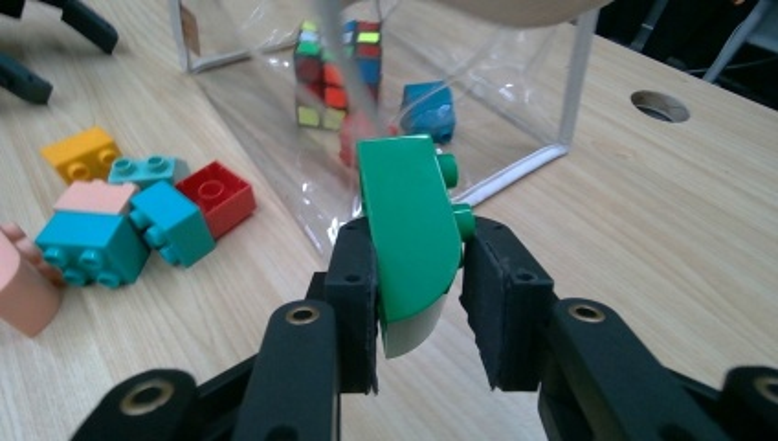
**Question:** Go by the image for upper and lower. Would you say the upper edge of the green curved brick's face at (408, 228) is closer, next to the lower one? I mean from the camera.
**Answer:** No

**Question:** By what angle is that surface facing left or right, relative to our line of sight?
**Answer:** Right by 3 degrees

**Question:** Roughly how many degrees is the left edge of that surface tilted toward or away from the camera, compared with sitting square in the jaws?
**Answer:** Away by 1 degree

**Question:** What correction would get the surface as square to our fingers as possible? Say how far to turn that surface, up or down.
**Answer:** Turn it down by 42 degrees

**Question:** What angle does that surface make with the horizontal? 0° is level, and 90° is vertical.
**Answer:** 17 degrees

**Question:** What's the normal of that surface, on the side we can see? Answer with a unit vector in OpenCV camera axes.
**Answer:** (0.00, -0.42, -0.91)

